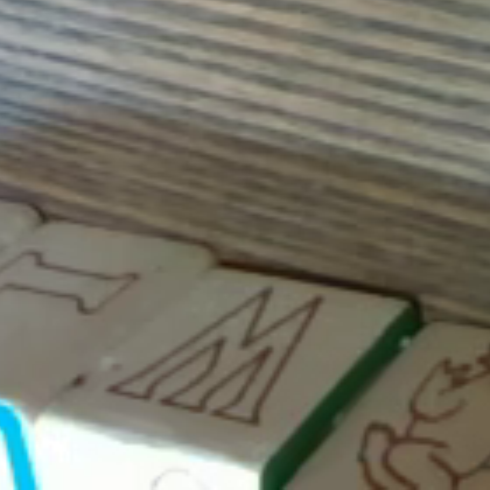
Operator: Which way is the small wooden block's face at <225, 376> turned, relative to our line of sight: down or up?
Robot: up
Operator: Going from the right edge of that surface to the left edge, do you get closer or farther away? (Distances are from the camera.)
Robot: farther away
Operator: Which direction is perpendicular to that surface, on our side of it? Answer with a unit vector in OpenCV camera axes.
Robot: x=-0.20, y=-0.83, z=-0.52
